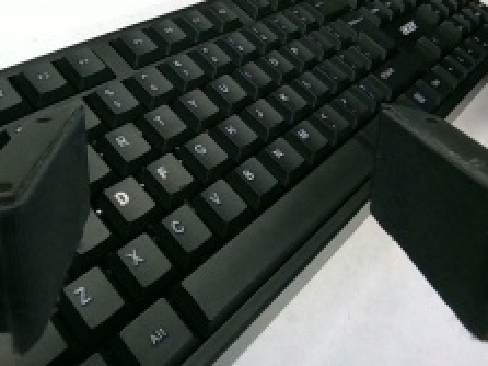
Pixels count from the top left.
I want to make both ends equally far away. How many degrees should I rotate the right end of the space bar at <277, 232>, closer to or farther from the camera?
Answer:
turn it closer to the camera by 41°
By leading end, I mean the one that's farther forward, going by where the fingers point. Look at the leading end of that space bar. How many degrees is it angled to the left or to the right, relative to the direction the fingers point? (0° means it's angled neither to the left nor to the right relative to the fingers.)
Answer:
to the right by 45°
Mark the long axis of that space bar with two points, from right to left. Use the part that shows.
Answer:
<366, 150> and <185, 316>
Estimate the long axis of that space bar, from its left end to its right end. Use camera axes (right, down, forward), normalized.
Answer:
[0.63, -0.47, 0.62]
